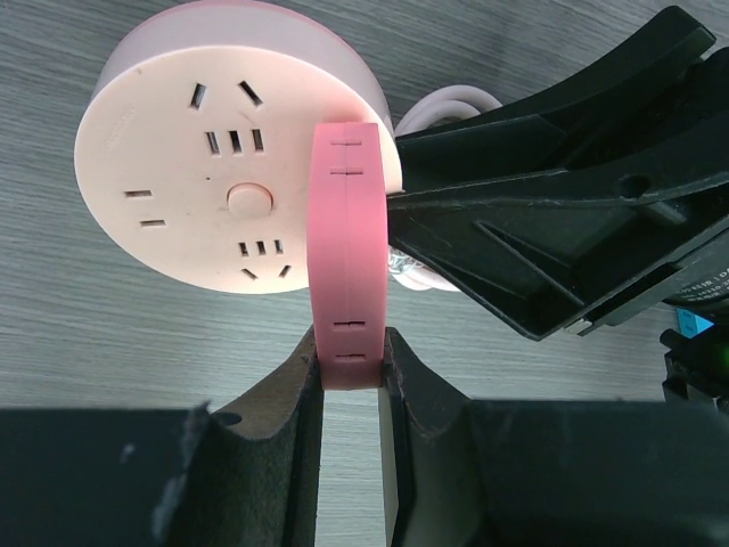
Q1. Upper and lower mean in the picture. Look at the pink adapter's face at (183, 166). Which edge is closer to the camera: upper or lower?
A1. the upper edge

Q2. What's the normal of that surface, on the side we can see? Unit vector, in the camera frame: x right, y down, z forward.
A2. [0.12, 0.74, -0.66]

